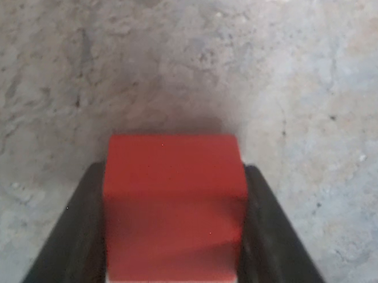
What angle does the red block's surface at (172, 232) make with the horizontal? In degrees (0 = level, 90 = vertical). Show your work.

Normal (right, down, forward): x=0.07, y=0.71, z=-0.70
Up: x=0.11, y=0.73, z=-0.67
Result: 3 deg

